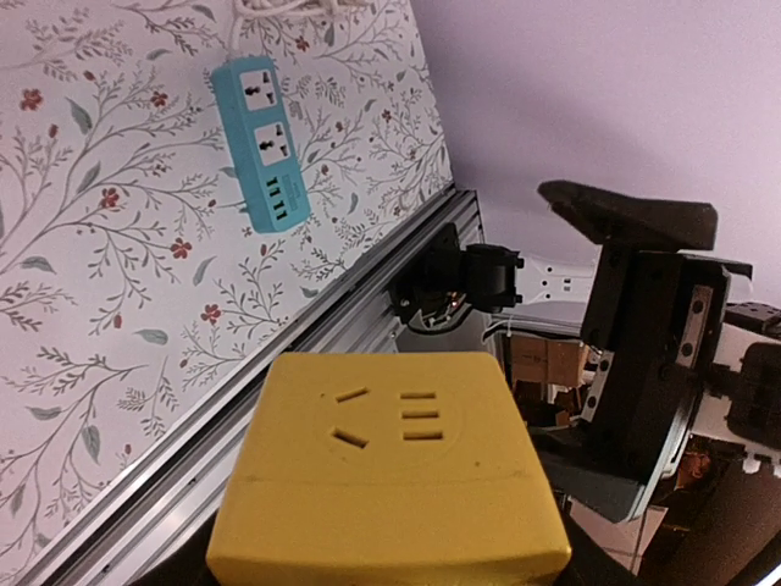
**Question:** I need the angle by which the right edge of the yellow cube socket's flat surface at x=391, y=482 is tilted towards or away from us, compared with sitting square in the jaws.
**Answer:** Away from us by 3 deg.

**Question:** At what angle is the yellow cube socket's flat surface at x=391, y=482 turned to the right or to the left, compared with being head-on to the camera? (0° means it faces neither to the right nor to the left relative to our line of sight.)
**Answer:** To the right by 4 deg.

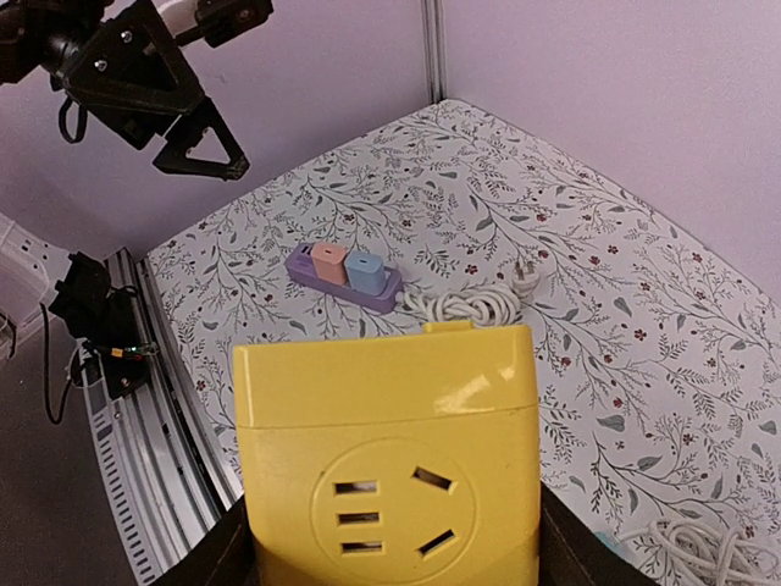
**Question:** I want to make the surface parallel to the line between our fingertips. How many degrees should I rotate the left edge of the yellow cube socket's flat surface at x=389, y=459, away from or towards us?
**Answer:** Turn it away from us by 3 deg.

